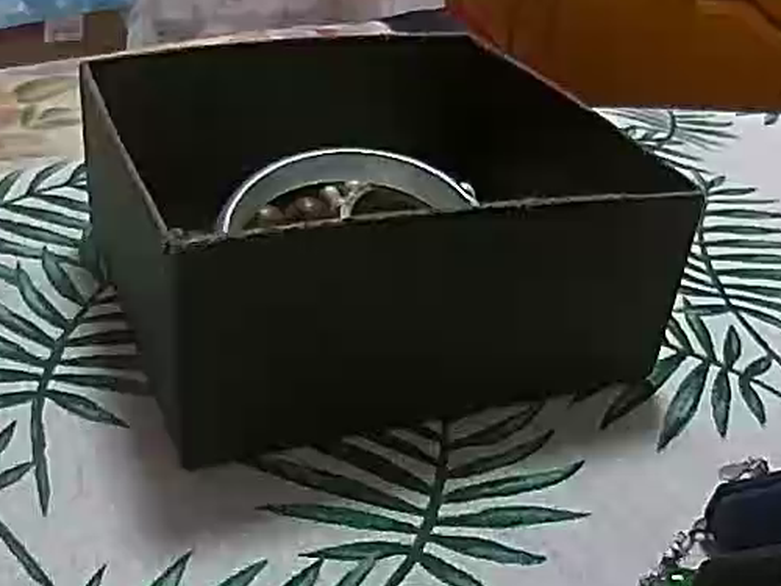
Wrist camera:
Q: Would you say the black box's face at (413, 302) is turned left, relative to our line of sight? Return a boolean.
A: false
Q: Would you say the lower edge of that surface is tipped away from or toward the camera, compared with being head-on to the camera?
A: away
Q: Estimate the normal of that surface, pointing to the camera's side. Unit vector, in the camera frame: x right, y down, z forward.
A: x=0.39, y=0.52, z=-0.76
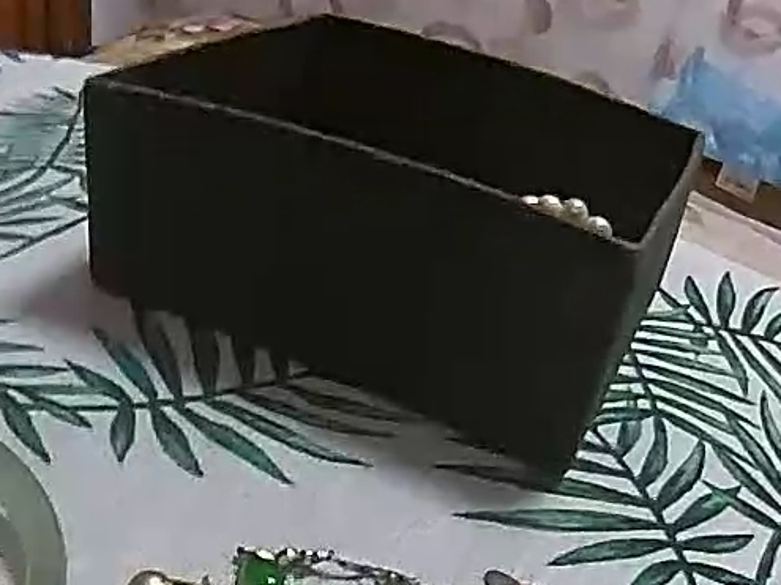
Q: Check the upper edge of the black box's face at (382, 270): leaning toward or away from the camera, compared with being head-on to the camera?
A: toward
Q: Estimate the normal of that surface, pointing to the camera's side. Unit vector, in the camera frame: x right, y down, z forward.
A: x=-0.40, y=0.37, z=-0.84
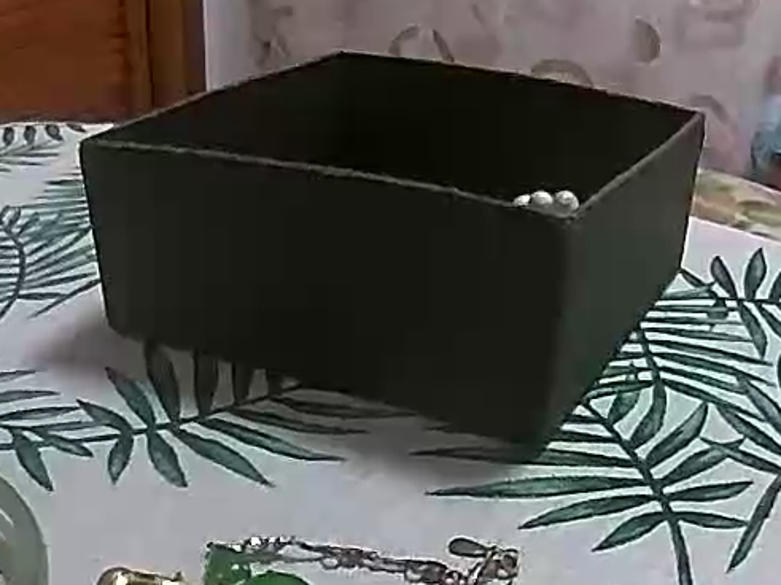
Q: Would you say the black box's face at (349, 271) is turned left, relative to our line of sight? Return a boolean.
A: true
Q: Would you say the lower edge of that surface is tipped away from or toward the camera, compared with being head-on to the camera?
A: away
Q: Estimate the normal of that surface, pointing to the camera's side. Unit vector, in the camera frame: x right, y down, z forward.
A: x=-0.47, y=0.38, z=-0.80
